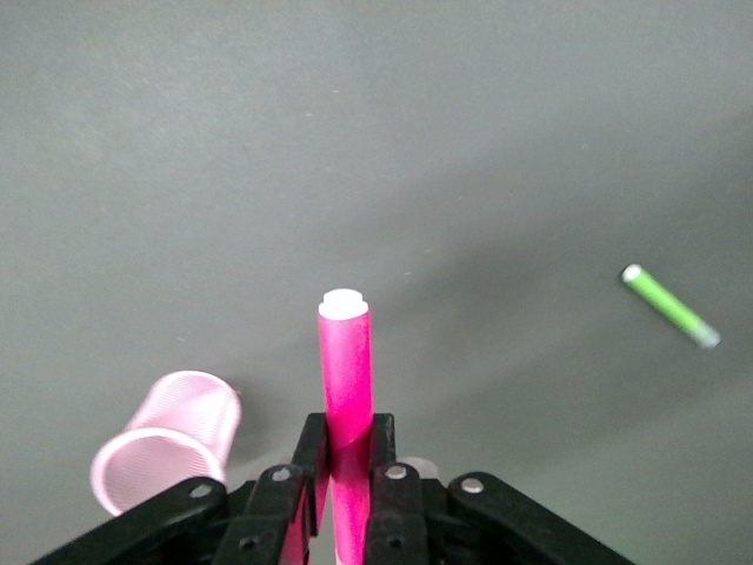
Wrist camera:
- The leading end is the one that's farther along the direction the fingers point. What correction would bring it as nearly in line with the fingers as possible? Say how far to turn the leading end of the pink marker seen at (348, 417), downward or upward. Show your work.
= Ends: lower (352, 564); upper (346, 289)
Axis, upper to lower (right, down, forward): [0.00, 0.94, 0.33]
Fingers: [0.01, -0.08, 1.00]
Result: turn it upward by 75°
